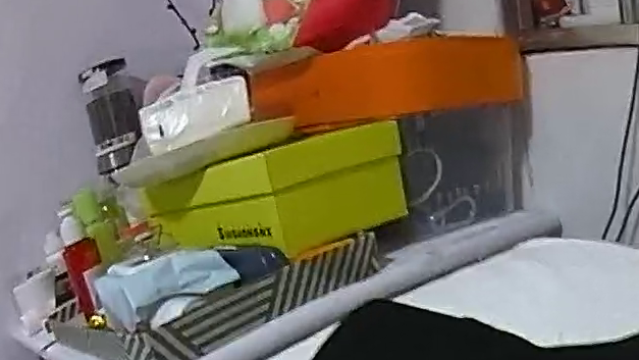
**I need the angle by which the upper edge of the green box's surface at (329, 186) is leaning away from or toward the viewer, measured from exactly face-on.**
2 deg away

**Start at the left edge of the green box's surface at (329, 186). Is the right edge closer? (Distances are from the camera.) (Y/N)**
N

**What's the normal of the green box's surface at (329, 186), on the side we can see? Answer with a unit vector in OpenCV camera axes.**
(0.59, -0.04, -0.81)

